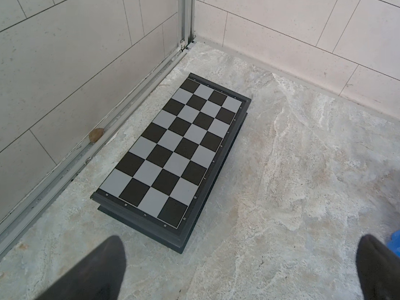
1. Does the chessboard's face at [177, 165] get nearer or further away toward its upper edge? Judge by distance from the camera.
Further away.
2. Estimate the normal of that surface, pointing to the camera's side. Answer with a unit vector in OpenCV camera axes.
(0.02, -0.49, -0.87)
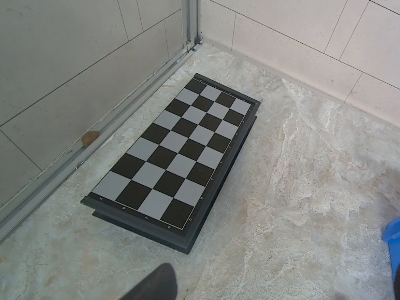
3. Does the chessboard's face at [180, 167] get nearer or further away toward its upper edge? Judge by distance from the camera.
Further away.
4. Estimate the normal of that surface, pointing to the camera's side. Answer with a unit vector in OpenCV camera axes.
(-0.03, -0.53, -0.84)
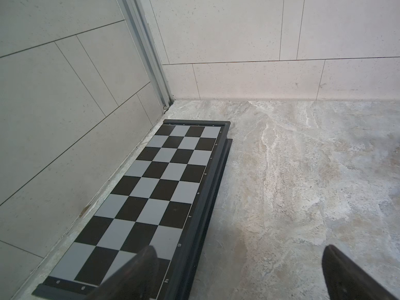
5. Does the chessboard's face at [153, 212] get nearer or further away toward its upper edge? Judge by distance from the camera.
Further away.
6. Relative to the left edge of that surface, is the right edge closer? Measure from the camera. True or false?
True.
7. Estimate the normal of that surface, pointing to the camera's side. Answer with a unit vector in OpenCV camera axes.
(-0.25, -0.70, -0.67)
